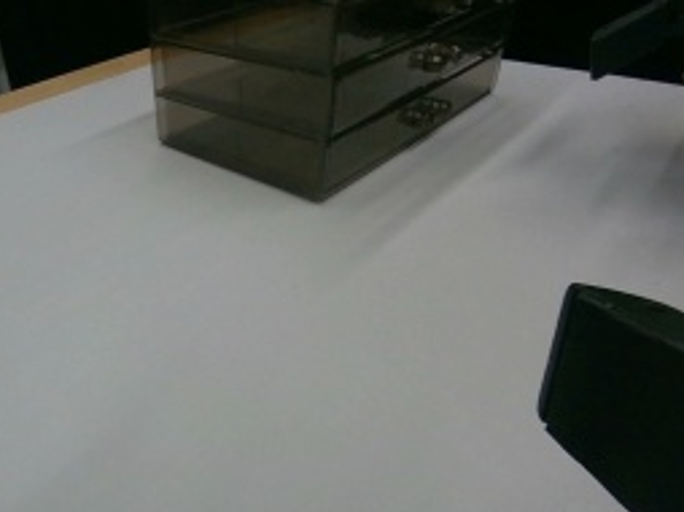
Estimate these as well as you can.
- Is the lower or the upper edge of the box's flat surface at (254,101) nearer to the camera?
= The upper edge
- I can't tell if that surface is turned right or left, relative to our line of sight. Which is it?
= Left
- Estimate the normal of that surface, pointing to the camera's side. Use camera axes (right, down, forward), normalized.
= (-0.52, 0.41, -0.75)
